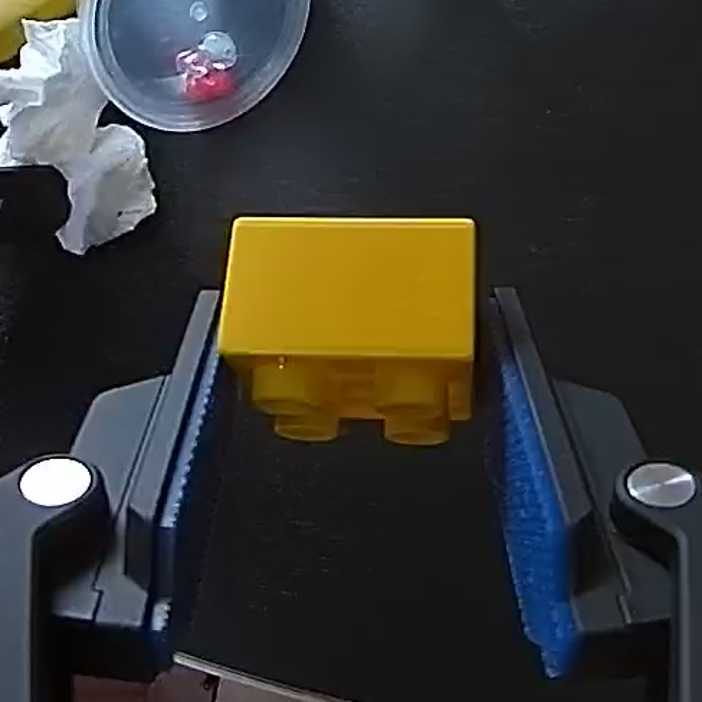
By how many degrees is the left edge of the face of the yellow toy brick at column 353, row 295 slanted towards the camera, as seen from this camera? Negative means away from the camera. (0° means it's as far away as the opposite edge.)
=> -4
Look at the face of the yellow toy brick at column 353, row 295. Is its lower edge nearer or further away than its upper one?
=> Nearer
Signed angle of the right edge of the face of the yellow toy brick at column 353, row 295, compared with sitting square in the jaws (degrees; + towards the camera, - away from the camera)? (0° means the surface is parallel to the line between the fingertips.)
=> 4
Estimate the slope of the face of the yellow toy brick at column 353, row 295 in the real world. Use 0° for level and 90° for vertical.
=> 7 deg
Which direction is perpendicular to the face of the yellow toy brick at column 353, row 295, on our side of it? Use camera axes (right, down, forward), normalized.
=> [-0.07, -0.28, -0.96]
